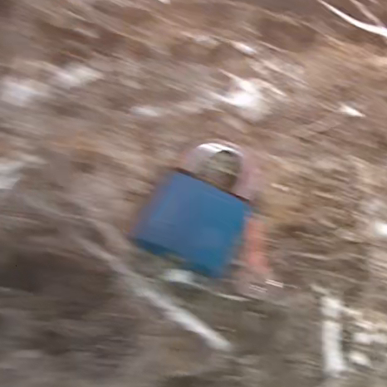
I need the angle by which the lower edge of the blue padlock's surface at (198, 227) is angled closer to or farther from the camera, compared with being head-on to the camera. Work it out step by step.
Normal (right, down, forward): [0.00, -0.45, -0.89]
Result: 24° closer
